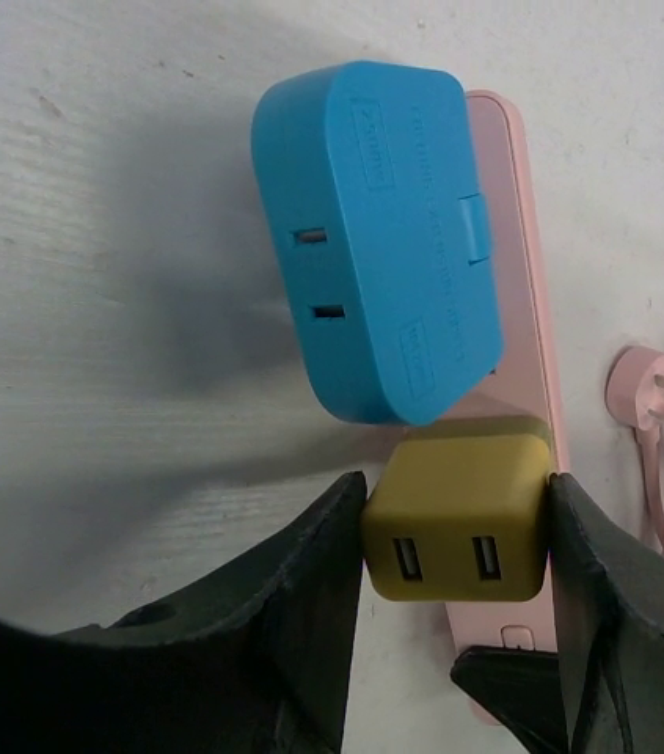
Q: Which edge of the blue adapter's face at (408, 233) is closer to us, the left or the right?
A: the left edge
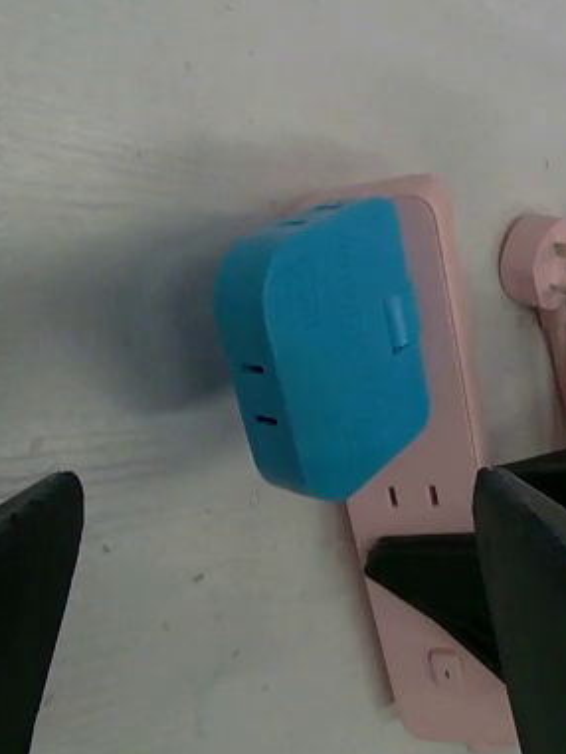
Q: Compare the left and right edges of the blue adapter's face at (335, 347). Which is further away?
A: the right edge
